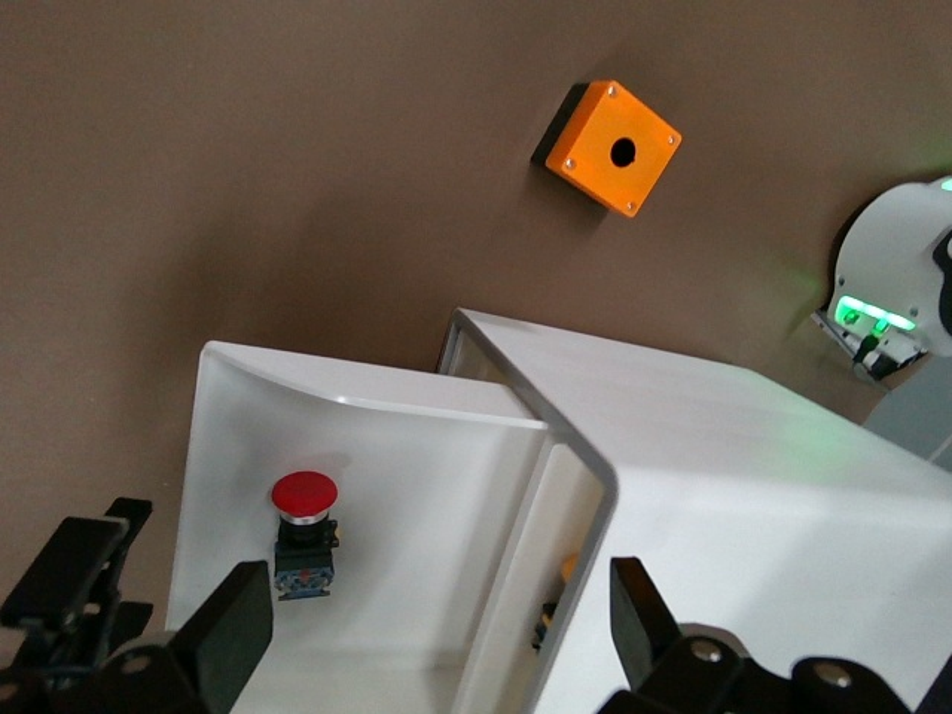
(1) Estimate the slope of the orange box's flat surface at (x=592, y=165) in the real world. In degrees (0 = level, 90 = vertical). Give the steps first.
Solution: Normal (right, down, forward): [0.29, 0.39, -0.87]
Up: [0.29, 0.39, -0.87]
Result: 0°
